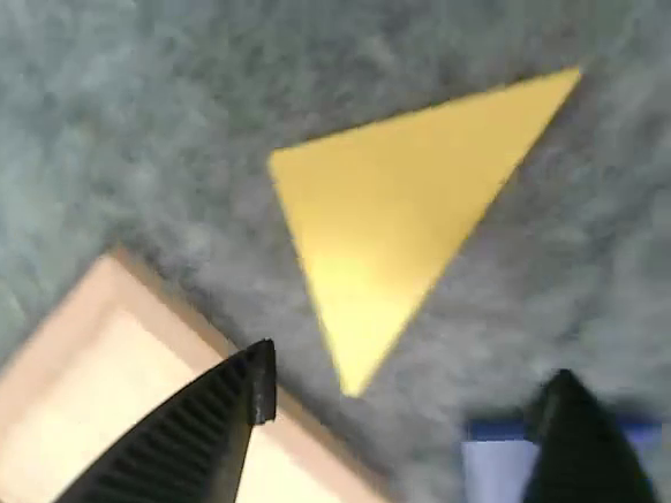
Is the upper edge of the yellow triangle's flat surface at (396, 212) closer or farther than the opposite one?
closer

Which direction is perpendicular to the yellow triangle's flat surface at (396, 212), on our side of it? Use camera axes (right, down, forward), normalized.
(-0.17, 0.27, -0.95)

